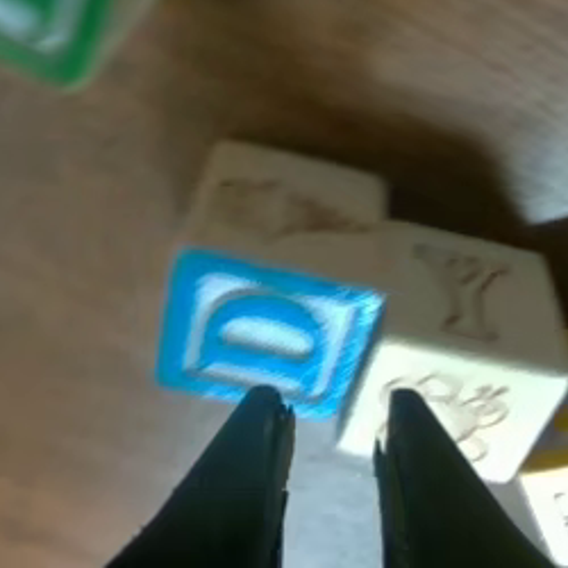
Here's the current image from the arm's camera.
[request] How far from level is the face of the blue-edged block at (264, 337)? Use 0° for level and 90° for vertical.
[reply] 5°
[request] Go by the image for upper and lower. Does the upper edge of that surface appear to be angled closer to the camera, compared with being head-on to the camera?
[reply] yes
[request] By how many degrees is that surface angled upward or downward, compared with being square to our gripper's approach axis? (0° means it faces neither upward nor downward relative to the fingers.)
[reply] 2° downward
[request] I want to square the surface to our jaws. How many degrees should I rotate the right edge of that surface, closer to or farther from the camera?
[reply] turn it 4° farther from the camera
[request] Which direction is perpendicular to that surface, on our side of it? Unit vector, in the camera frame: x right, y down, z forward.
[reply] [-0.13, 0.59, -0.80]
